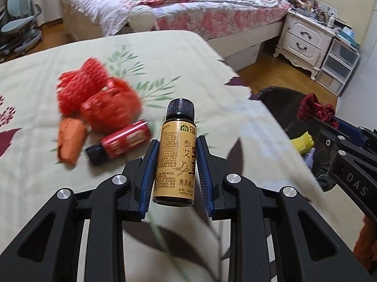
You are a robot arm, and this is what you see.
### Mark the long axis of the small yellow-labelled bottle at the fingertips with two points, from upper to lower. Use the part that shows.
(182, 98) and (171, 206)

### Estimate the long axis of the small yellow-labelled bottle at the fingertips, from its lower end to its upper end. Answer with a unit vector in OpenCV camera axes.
[0.06, -0.91, 0.40]

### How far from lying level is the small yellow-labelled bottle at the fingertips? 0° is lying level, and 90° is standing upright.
12 degrees

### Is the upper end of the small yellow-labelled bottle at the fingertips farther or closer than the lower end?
farther

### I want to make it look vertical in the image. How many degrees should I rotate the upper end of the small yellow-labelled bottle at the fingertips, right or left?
turn it 6 degrees left

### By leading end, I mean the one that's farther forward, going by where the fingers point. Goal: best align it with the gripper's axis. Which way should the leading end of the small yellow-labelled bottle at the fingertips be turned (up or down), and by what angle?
turn it 38 degrees down

